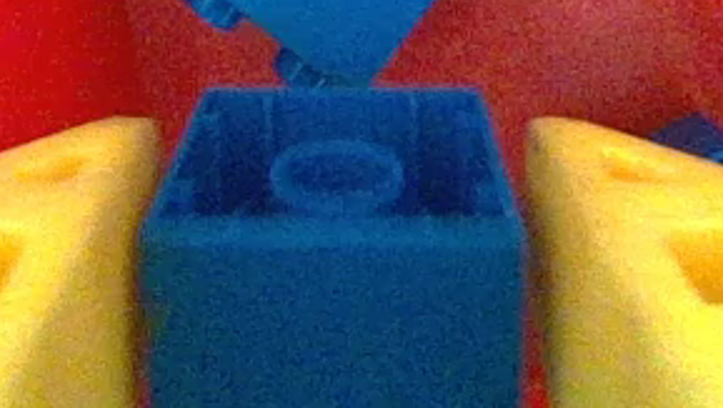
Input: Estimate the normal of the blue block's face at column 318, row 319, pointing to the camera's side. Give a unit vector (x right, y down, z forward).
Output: [0.00, 0.50, -0.87]
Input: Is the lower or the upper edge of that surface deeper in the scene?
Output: The lower edge.
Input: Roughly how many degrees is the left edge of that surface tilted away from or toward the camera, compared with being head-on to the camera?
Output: 3° away from the camera.
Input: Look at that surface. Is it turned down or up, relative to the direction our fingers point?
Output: Up.
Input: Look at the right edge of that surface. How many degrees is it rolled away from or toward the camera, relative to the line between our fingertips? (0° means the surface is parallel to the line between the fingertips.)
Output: 1° toward the camera.
